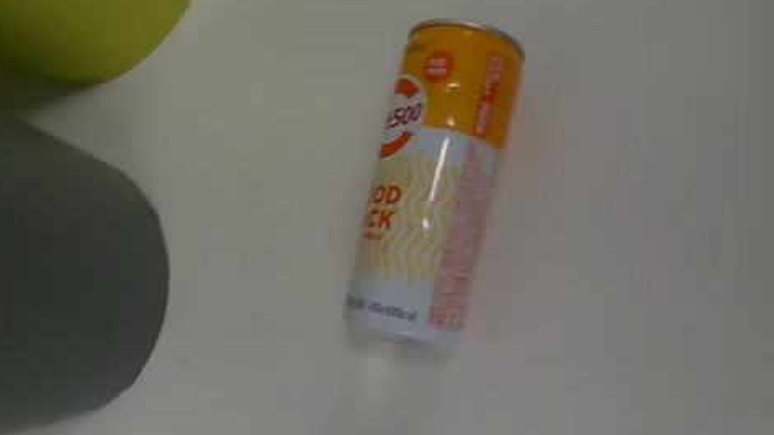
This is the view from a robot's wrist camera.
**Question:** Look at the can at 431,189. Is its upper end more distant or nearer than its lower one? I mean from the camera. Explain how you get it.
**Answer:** Ends: upper 465,21; lower 400,342
Axis, lower to upper (right, down, forward): x=0.20, y=-0.97, z=0.14
Result: More distant

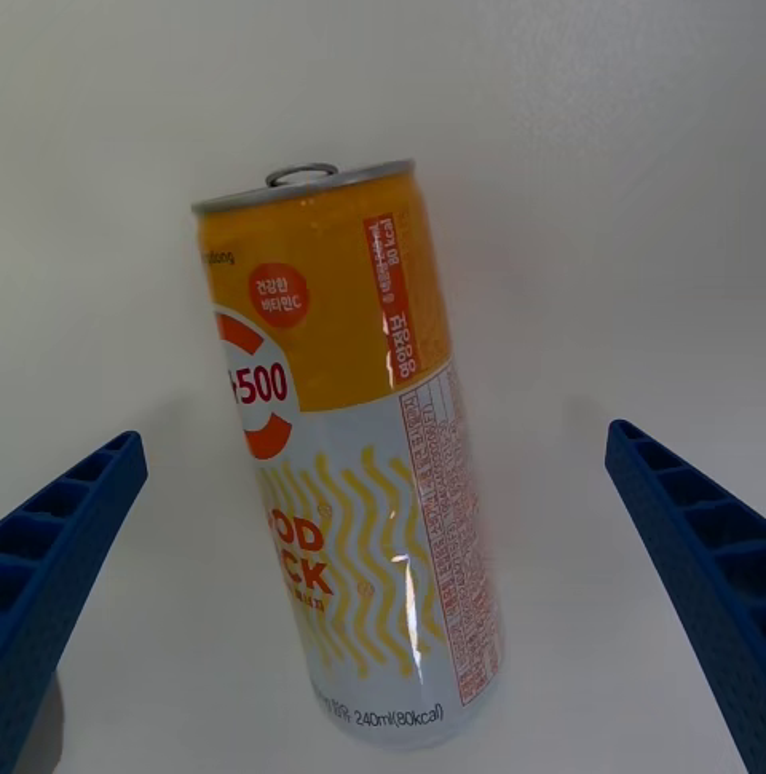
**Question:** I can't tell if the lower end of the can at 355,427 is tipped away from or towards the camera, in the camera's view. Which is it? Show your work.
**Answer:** Ends: lower 419,747; upper 303,165
Axis, upper to lower (right, down, forward): x=0.18, y=0.92, z=0.34
Result: Away from the camera

